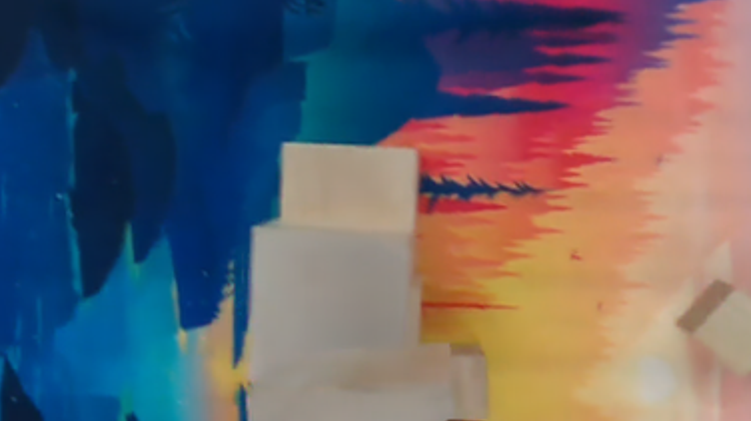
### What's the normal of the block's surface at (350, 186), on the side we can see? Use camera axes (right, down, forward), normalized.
x=-0.06, y=0.08, z=-1.00

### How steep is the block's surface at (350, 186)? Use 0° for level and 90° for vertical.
1°

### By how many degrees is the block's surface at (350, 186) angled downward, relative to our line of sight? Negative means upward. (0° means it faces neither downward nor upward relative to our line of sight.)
3

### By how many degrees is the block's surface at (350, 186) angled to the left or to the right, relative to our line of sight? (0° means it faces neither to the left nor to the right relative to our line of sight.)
Left by 5°

